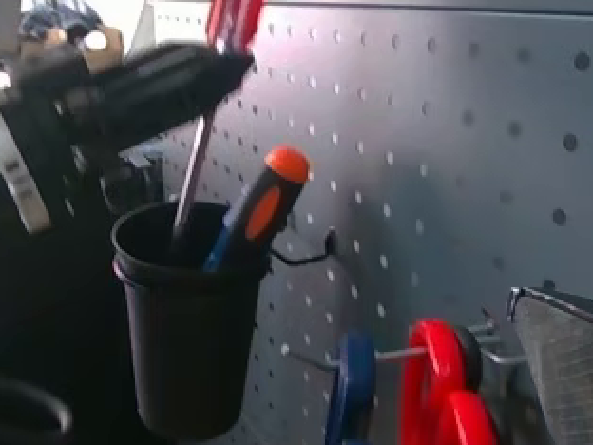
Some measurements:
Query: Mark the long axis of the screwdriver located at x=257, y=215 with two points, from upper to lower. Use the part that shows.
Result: x=300, y=151 and x=216, y=277
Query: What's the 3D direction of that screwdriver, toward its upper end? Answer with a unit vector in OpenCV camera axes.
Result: x=0.55, y=-0.82, z=-0.17
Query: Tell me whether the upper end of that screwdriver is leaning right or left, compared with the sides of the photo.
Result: Right
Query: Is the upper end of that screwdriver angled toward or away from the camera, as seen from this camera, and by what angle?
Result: Toward by 11 deg
